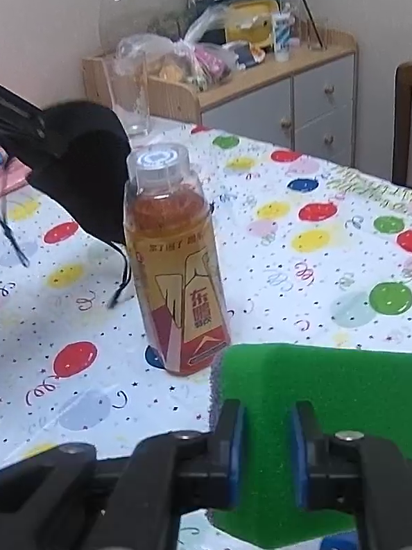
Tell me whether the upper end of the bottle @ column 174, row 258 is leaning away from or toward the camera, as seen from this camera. toward the camera
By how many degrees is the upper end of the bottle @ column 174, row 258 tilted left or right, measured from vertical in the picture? 10 degrees left
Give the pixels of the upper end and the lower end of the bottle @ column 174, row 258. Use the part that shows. column 155, row 144 and column 196, row 373
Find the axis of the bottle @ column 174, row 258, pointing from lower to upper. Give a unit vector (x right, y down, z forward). (-0.13, -0.86, -0.49)
